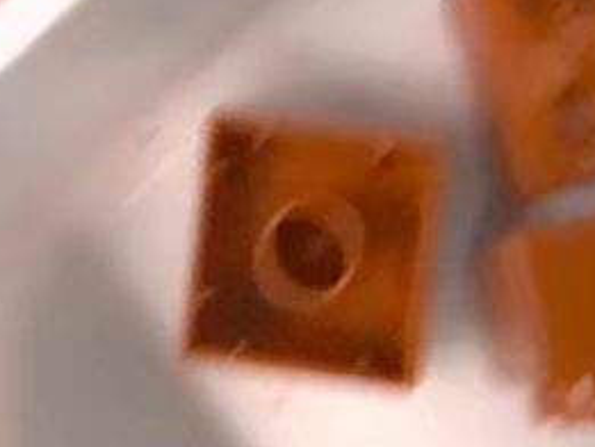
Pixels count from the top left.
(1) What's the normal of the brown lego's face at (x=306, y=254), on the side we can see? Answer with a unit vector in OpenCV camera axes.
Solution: x=0.13, y=0.03, z=-0.99
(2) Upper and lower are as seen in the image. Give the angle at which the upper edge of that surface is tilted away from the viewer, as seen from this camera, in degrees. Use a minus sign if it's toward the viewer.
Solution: -3
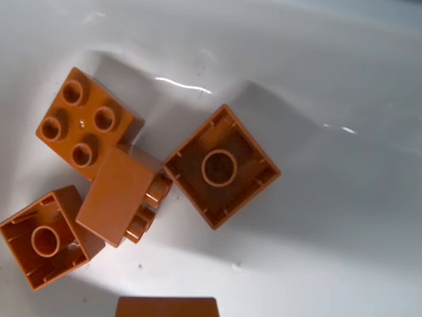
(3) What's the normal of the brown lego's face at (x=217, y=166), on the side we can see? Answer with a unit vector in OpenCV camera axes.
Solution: x=-0.03, y=-0.05, z=-1.00
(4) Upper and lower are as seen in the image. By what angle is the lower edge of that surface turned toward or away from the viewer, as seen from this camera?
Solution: toward by 1 degree
